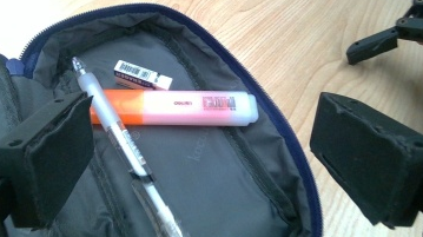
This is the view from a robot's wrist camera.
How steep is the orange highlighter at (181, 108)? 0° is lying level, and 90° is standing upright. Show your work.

Ends: right (258, 109); left (103, 106)
Axis, left to right (right, down, forward): x=0.99, y=0.01, z=0.15
Up: x=0.20, y=-0.48, z=-0.85
Result: 4°

